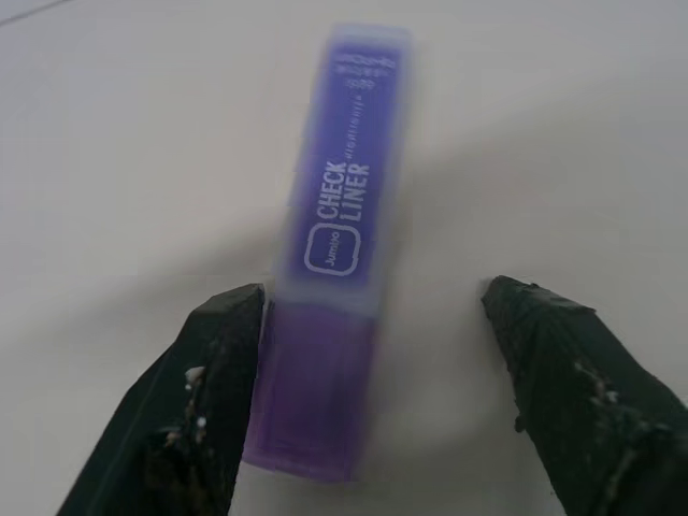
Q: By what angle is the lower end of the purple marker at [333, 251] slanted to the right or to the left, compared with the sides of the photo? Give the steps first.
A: Ends: lower [301, 476]; upper [367, 23]
Result: 8 deg to the left
